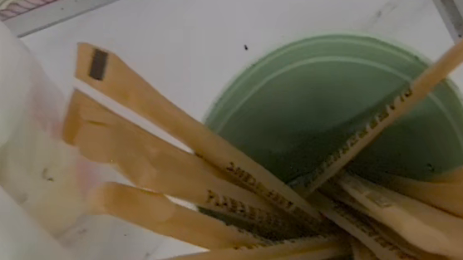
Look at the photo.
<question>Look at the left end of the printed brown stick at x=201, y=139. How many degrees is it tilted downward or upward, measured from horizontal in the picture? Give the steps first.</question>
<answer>Ends: left x=75, y=51; right x=323, y=225
Result: 35 degrees up</answer>
